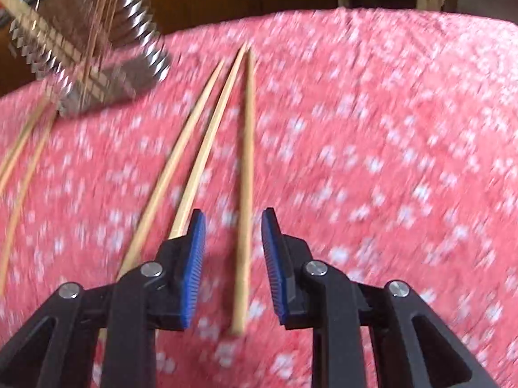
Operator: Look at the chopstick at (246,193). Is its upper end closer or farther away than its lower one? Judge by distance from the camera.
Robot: Farther away.
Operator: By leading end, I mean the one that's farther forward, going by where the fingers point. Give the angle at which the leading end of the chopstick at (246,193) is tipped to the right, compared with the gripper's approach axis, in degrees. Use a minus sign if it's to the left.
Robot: 4
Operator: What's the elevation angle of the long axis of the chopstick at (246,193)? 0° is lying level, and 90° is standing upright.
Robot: 1 deg.
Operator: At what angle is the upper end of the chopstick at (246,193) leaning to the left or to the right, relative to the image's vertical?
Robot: 2 deg to the right.
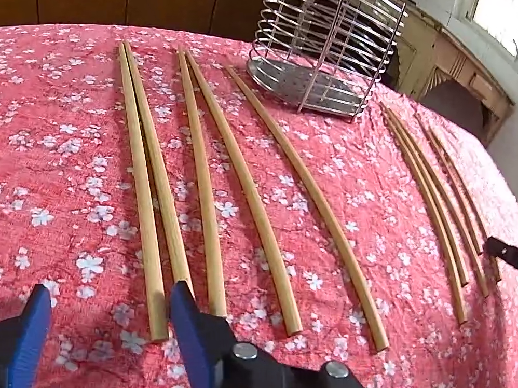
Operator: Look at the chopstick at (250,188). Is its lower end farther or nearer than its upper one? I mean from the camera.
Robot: Nearer.
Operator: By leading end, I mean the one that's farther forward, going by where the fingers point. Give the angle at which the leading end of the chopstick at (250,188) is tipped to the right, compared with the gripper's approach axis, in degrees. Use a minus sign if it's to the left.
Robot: -2
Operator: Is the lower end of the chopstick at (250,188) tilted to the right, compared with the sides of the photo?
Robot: Yes.
